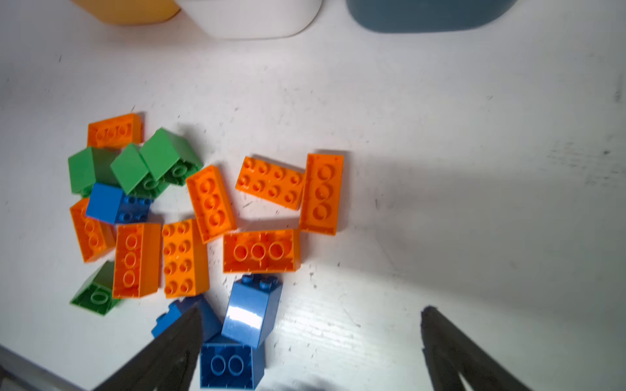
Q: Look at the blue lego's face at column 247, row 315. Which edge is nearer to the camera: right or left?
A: Right.
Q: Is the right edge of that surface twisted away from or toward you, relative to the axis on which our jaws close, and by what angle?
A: Toward by 13 deg.
